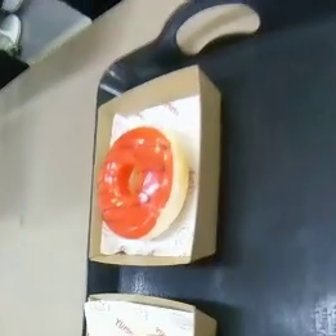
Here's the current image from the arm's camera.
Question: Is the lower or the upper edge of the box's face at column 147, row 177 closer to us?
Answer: The lower edge

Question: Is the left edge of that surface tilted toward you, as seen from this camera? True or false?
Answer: False

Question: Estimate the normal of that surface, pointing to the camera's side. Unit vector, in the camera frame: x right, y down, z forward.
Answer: [-0.63, -0.21, -0.74]

